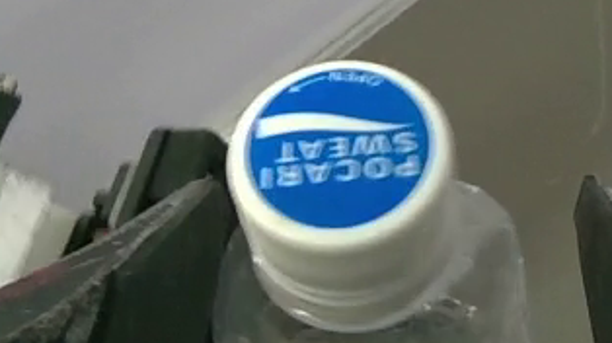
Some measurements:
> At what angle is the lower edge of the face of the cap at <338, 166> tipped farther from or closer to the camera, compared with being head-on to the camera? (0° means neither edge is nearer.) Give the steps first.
Normal (right, down, forward): [-0.20, -0.44, -0.87]
Result: 27 degrees closer to the camera
